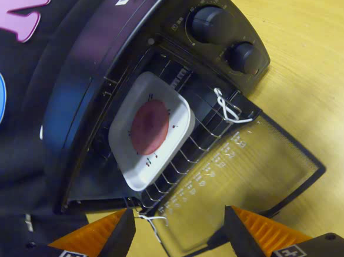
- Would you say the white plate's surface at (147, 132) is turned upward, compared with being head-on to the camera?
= yes
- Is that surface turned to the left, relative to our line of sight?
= yes
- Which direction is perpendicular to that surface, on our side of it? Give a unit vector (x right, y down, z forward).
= x=-0.67, y=-0.14, z=-0.73
